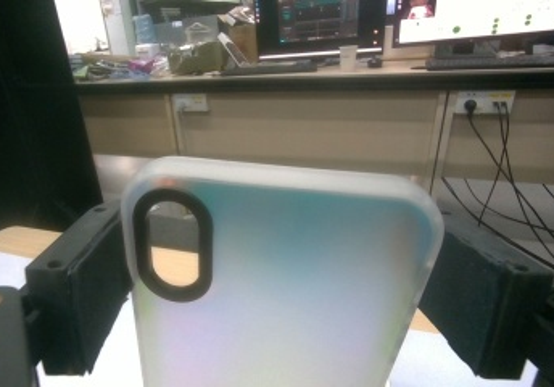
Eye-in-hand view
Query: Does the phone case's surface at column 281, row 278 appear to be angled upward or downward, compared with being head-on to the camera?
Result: Downward
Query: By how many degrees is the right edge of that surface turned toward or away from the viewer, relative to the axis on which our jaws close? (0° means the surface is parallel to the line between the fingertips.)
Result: Toward the viewer by 6 degrees
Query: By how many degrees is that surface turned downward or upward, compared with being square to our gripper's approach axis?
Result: Downward by 6 degrees
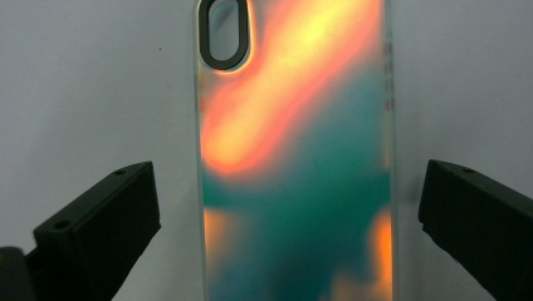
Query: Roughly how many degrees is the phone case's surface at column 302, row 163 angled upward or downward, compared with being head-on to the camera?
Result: Downward by 4 degrees
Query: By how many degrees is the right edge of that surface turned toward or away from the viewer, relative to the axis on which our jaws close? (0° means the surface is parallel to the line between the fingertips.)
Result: Toward the viewer by 8 degrees
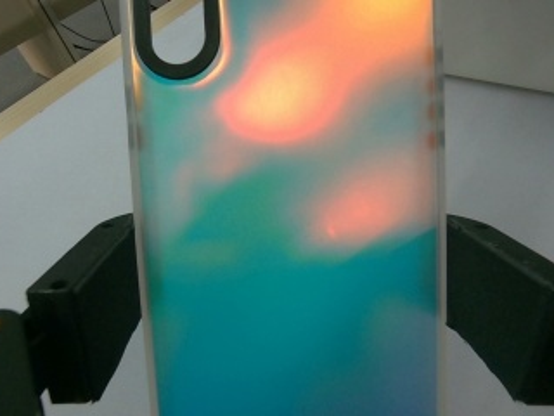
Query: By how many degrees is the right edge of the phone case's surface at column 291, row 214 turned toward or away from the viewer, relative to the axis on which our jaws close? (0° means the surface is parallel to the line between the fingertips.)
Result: Away from the viewer by 1 degree
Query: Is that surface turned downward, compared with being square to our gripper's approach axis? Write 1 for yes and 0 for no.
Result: 0
